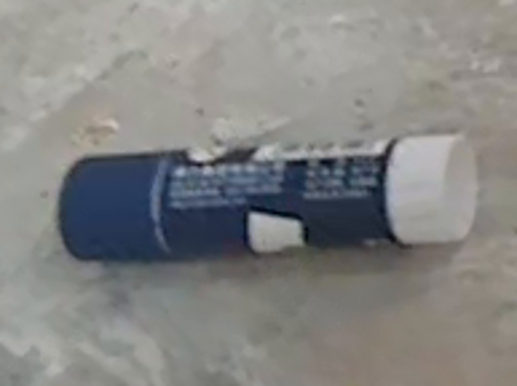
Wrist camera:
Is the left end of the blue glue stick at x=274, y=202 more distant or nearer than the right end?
More distant

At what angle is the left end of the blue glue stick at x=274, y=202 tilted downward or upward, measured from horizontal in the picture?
2 degrees down

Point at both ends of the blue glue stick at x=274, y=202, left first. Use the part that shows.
x=54, y=211 and x=475, y=194

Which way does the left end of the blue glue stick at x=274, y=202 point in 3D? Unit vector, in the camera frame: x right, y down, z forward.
[-0.91, 0.00, 0.42]

